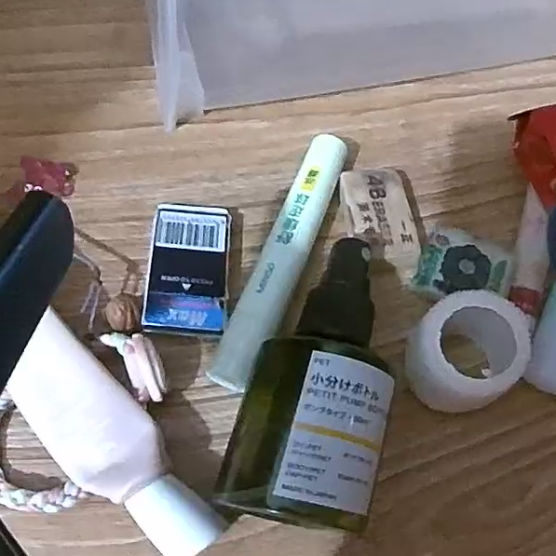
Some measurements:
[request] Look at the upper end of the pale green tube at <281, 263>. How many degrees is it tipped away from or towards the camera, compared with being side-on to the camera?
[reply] 28 degrees away.
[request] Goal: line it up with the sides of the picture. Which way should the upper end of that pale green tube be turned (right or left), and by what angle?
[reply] Turn it 23 degrees left.
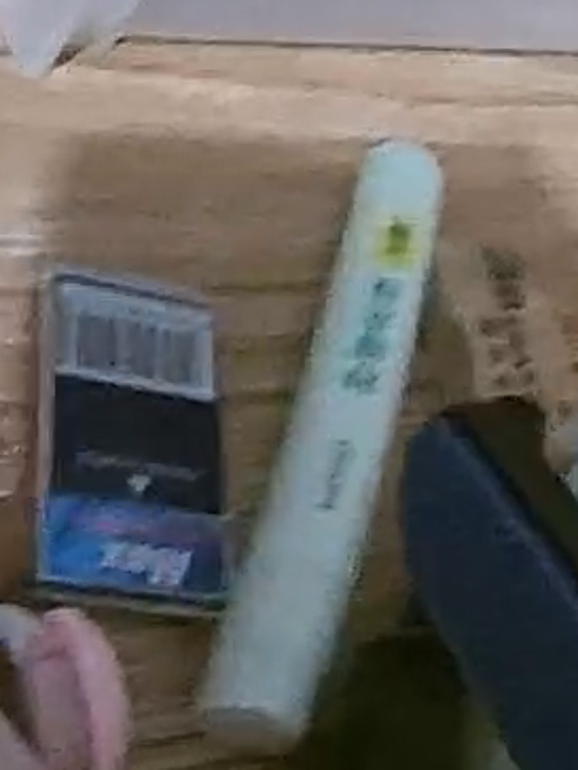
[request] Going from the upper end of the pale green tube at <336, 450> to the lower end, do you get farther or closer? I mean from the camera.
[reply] Closer.
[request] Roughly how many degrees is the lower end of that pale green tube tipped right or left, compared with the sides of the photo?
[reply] 16 degrees left.
